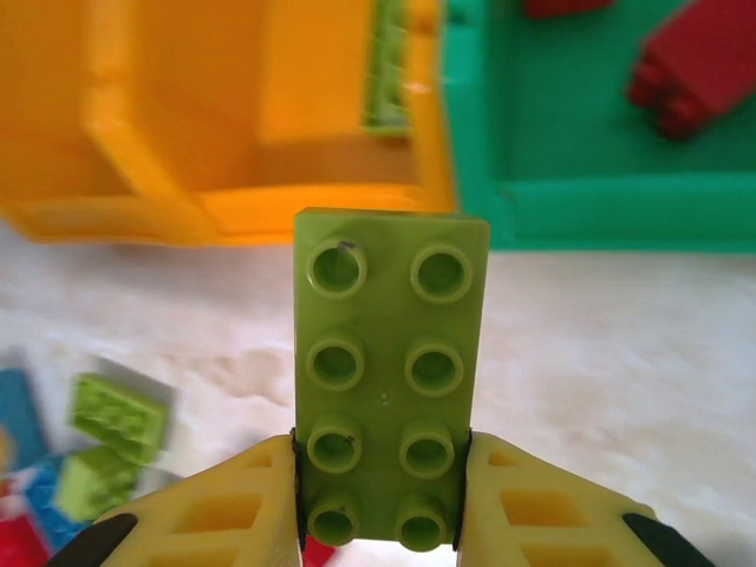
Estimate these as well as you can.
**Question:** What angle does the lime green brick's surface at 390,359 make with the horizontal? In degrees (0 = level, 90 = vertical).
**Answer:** 22 deg

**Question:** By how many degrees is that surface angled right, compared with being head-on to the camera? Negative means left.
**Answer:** 0

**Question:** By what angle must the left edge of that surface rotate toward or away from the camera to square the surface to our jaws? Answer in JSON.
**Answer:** {"turn": "toward", "degrees": 2}

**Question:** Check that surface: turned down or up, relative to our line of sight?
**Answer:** Down

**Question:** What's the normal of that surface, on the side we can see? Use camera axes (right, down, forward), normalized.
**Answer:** x=-0.03, y=0.20, z=-0.98

